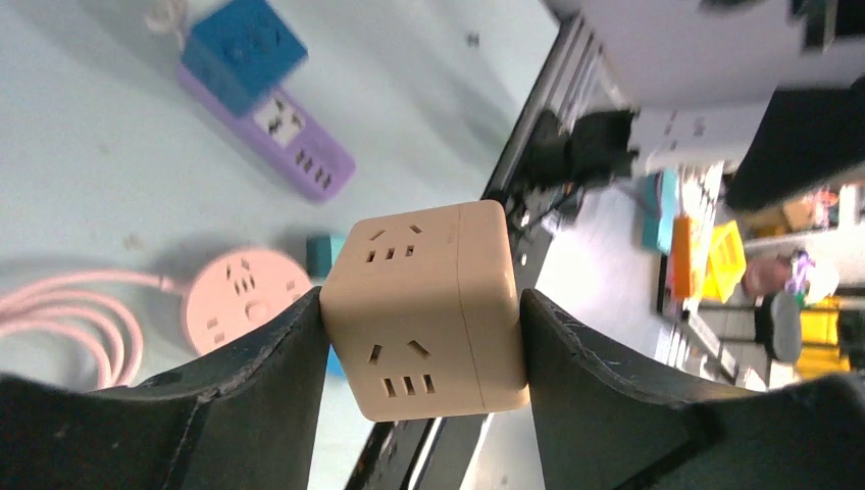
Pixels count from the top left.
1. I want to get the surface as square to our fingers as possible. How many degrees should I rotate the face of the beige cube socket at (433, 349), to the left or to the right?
turn it right by 4 degrees
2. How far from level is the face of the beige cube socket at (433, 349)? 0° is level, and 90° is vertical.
49 degrees
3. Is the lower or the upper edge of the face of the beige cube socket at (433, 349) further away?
lower
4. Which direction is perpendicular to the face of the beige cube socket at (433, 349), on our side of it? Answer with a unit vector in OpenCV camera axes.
(-0.06, 0.40, -0.91)
